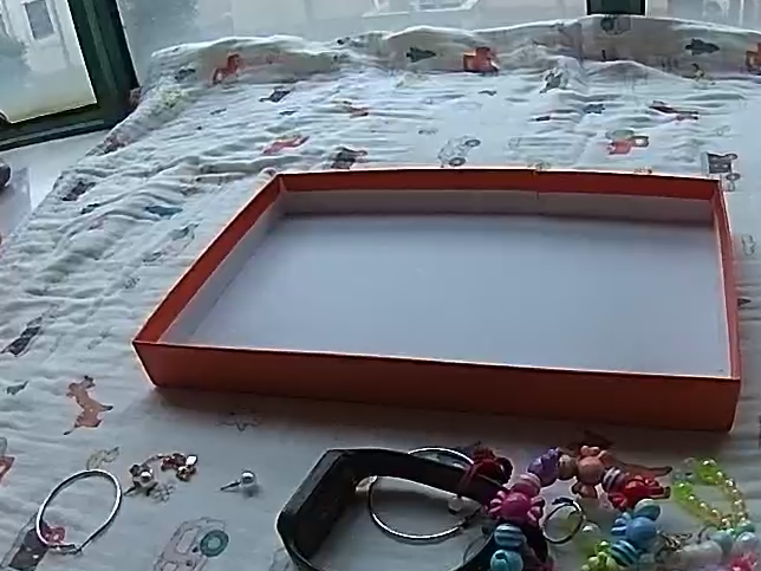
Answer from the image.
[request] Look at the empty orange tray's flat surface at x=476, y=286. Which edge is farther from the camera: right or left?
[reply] the left edge
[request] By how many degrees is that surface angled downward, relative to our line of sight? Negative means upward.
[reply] -55
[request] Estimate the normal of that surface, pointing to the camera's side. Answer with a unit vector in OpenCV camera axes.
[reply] [-0.18, -0.82, -0.55]
